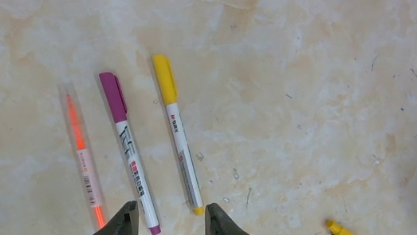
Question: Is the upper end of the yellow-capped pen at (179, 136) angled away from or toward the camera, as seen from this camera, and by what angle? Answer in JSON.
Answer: {"direction": "away", "degrees": 1}

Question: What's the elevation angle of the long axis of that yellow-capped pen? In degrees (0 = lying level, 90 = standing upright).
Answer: 0 deg.

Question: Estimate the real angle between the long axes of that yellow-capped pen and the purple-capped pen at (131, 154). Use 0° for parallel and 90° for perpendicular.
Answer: 2 deg.

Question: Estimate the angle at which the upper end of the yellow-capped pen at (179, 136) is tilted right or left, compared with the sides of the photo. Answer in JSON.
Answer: {"direction": "left", "degrees": 14}

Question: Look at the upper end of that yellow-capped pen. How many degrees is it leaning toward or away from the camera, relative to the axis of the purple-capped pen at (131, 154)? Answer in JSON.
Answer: {"direction": "away", "degrees": 1}

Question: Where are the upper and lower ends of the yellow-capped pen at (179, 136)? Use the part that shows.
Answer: (159, 54) and (199, 215)

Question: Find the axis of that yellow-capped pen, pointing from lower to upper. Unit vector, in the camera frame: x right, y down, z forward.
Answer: [-0.24, -0.97, 0.05]

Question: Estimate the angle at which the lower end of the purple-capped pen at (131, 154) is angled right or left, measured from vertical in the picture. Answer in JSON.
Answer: {"direction": "right", "degrees": 17}

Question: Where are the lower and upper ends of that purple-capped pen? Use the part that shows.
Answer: (155, 234) and (106, 71)

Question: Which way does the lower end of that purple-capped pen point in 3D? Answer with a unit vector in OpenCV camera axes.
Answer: [0.28, 0.96, -0.03]

